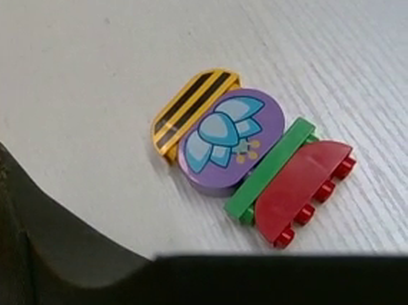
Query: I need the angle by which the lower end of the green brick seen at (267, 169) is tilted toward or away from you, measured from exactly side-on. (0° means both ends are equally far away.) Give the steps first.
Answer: Ends: lower (229, 214); upper (307, 121)
Axis, upper to lower (right, down, forward): [-0.61, 0.78, -0.13]
Result: 9 degrees toward
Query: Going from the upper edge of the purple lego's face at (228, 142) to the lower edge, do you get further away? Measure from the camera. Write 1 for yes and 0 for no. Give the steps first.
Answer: Normal (right, down, forward): [-0.08, -0.22, -0.97]
Result: 0
